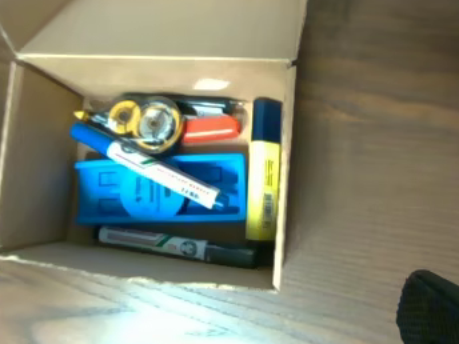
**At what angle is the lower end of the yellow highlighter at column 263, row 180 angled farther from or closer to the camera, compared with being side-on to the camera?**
closer by 3°

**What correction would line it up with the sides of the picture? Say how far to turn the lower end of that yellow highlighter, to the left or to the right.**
turn it right by 3°

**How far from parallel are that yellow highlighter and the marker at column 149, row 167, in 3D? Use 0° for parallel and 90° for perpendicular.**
68°

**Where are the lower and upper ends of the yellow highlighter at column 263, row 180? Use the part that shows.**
column 259, row 263 and column 268, row 99

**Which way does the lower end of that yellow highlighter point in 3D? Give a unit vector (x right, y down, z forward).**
[-0.07, 1.00, -0.07]

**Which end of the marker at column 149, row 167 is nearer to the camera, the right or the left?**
right

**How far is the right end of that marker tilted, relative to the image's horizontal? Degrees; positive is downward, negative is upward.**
27

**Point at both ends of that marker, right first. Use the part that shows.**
column 225, row 206 and column 71, row 127

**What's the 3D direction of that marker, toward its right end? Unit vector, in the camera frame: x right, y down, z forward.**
[0.89, 0.43, -0.15]

